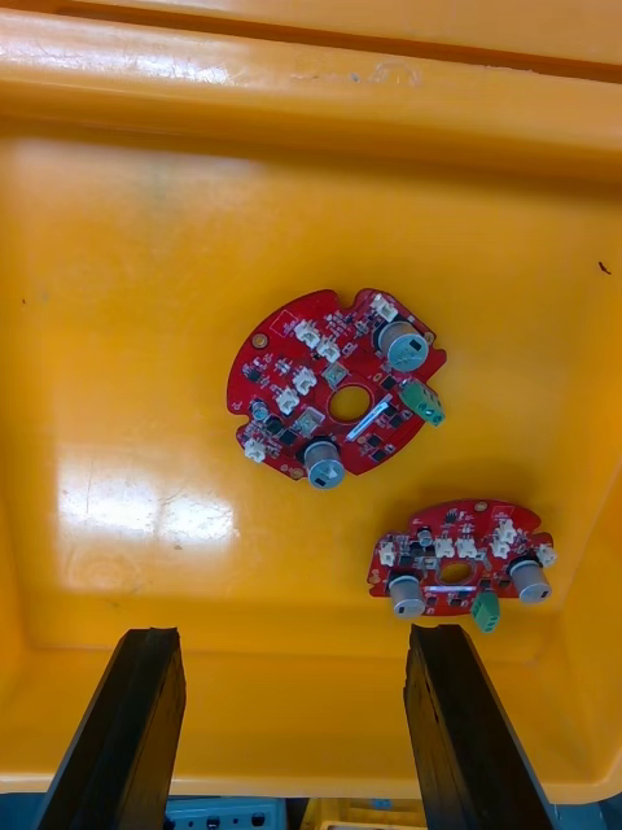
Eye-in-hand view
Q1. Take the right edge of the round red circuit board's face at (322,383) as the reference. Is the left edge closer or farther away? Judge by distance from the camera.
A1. Closer.

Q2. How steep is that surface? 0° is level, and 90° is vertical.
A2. 10 degrees.

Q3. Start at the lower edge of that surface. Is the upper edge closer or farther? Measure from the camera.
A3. Closer.

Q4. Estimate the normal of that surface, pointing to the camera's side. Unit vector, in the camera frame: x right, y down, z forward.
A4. (0.18, 0.53, -0.83)

